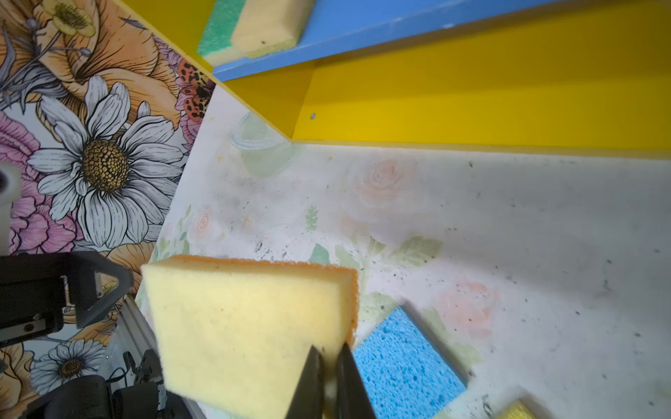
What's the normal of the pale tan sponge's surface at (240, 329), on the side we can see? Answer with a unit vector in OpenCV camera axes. [-0.34, 0.14, -0.93]
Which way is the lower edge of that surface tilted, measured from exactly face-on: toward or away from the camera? away
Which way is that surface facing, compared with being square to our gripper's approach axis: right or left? left
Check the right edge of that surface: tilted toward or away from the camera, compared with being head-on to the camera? toward
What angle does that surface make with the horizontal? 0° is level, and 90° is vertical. 28°
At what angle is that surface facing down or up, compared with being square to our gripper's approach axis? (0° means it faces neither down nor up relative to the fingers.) 15° up
